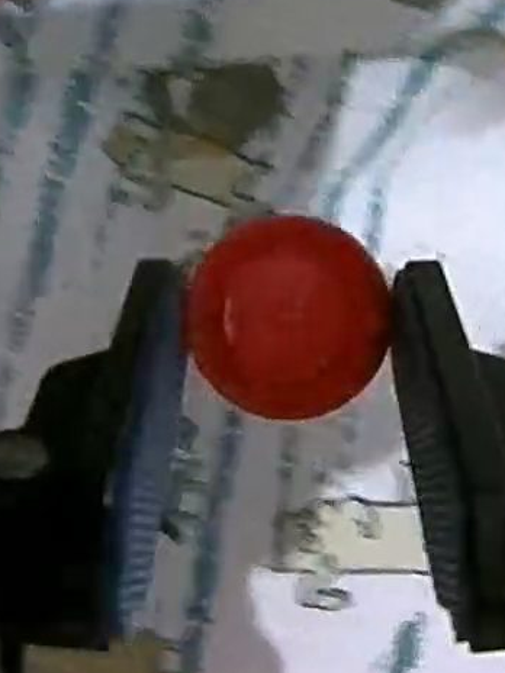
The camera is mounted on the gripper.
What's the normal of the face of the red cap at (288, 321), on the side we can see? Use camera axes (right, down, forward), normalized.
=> x=-0.09, y=0.00, z=-1.00
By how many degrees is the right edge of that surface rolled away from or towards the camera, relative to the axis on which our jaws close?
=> towards by 4 degrees
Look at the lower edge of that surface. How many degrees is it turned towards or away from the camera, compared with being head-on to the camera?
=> towards by 1 degree
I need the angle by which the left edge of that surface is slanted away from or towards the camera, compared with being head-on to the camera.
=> away by 3 degrees
